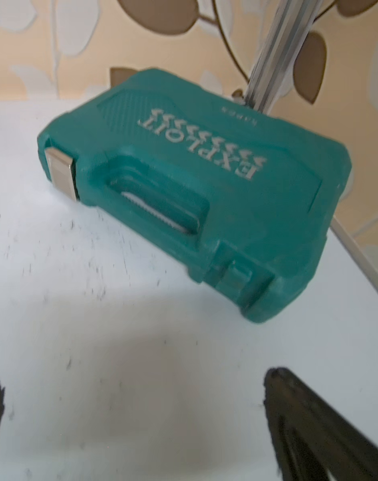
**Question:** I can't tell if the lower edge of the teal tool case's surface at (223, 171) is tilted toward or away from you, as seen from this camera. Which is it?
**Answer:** Toward

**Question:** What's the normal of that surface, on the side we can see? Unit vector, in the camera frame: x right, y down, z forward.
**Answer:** (0.24, -0.59, -0.77)

